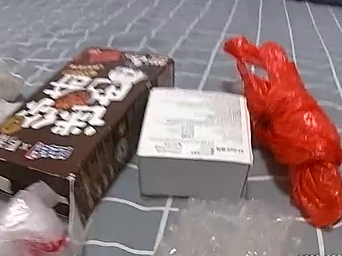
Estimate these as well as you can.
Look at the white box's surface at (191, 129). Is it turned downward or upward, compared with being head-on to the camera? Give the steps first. Normal (right, down, forward): (0.01, -0.73, -0.68)
Result: Upward
